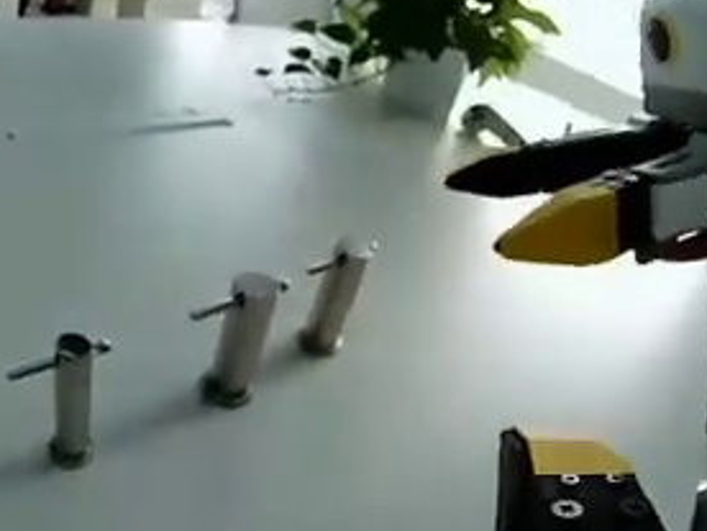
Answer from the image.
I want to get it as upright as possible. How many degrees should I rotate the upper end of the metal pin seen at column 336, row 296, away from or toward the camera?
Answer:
0°
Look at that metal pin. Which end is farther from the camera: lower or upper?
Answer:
Lower
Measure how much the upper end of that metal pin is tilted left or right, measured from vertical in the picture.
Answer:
Right by 21°
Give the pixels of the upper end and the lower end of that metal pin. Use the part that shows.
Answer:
column 357, row 238 and column 313, row 354
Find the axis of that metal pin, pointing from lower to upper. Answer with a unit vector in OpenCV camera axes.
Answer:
(0.30, -0.82, -0.48)
